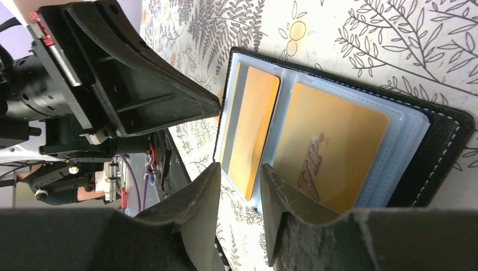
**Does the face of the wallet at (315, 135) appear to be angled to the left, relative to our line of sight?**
Yes.

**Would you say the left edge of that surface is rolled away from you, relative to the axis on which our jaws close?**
Yes.

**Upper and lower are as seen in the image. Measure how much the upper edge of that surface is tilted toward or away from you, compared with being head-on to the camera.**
Toward by 2 deg.

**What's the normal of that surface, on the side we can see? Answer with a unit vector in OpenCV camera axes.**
x=-0.84, y=0.03, z=-0.54

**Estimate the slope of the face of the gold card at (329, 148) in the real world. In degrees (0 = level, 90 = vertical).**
2 deg.

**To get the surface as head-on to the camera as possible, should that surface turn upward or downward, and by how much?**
Turn it up by 6 deg.

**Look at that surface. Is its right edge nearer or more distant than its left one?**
Nearer.

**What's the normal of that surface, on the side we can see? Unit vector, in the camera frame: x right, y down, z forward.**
x=-0.85, y=0.05, z=-0.52

